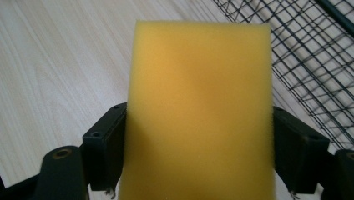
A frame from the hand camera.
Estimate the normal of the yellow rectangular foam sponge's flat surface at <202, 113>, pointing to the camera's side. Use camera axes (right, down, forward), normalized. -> [-0.02, -0.11, -0.99]
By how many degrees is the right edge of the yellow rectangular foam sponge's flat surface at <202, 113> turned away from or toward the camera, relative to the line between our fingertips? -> Toward the camera by 1°
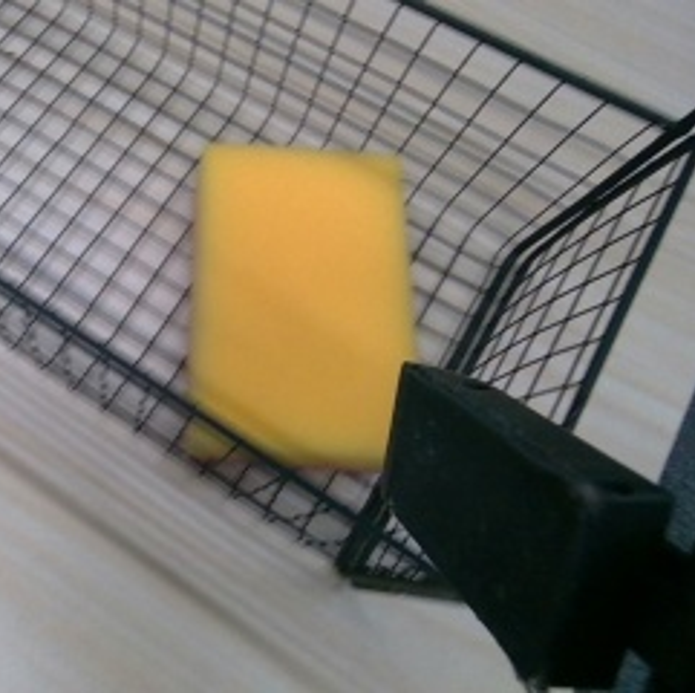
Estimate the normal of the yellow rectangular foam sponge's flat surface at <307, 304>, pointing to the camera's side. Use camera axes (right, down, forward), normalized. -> [0.34, -0.31, -0.89]
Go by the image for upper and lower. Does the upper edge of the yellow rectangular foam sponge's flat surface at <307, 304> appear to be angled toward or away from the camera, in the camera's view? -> Away from the camera
